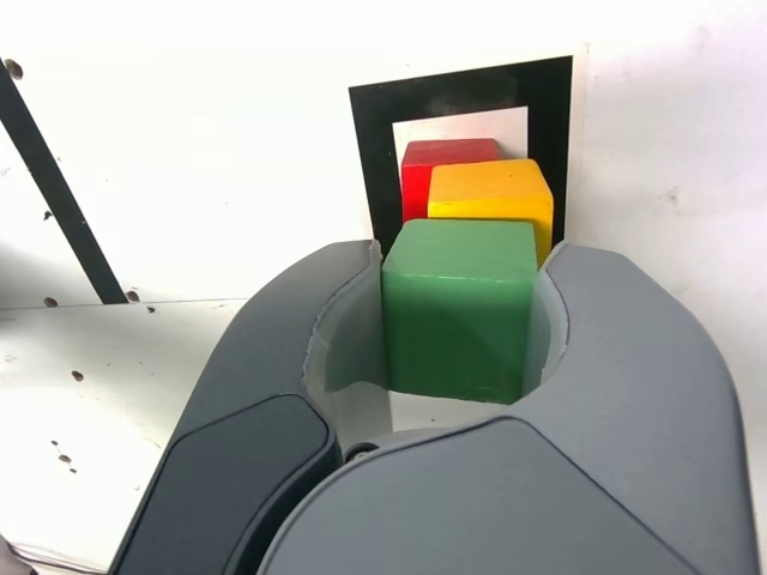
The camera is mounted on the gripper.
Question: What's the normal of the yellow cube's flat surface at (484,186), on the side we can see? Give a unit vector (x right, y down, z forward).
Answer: (-0.10, -0.84, -0.53)

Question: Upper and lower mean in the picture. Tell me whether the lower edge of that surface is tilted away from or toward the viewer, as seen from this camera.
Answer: toward the viewer

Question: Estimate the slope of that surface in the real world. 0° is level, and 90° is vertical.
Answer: 89°

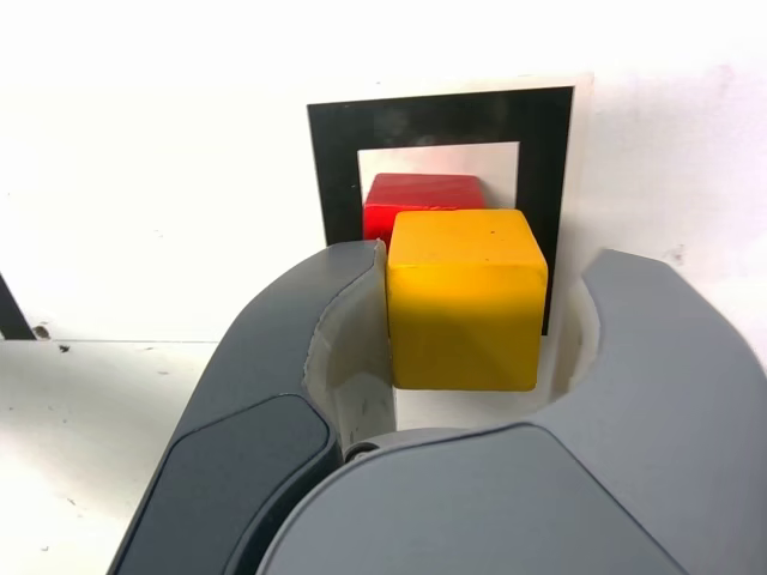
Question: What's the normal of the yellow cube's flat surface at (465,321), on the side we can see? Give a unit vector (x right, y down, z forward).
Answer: (-0.13, 0.39, -0.91)

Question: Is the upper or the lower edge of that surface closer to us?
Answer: the upper edge

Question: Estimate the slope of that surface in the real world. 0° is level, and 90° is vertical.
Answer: 6°

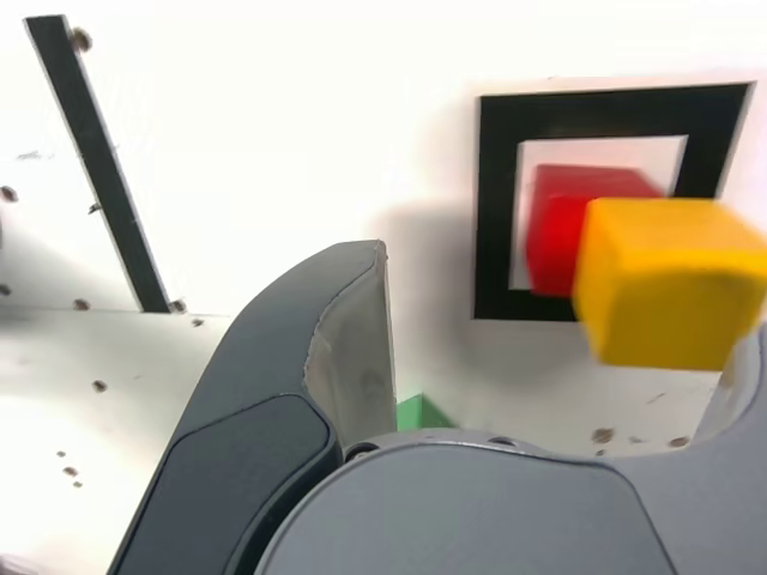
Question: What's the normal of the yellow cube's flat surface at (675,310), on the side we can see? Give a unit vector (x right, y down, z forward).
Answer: (-0.17, 0.49, -0.85)

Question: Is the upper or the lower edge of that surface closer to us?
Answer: the upper edge

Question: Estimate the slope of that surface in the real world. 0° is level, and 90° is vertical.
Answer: 1°

